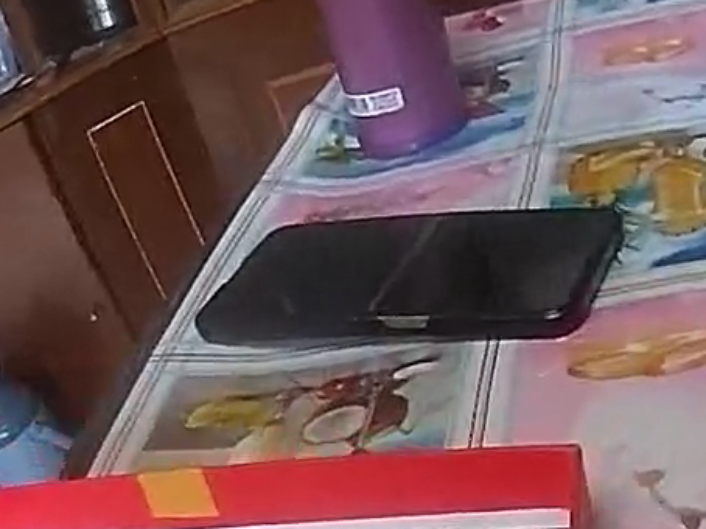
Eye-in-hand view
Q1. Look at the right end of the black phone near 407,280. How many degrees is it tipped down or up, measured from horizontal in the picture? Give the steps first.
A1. Ends: right 623,275; left 193,294
Result: Up by 3°

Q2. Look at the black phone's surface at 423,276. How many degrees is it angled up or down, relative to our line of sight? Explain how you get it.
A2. Normal (right, down, forward): (-0.31, -0.83, -0.47)
Result: Up by 59°

